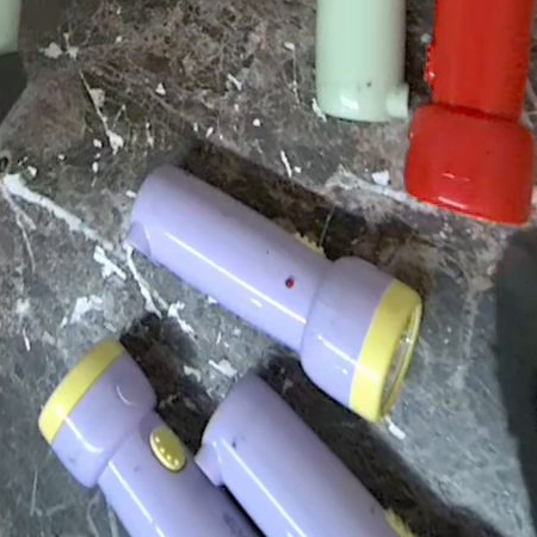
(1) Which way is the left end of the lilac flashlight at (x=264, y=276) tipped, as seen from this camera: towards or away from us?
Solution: Away
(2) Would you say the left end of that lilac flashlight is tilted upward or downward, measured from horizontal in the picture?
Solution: Up
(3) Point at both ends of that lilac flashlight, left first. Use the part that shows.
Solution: (x=138, y=192) and (x=407, y=369)
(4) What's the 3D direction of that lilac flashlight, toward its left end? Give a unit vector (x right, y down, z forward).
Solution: [-0.84, -0.44, 0.33]
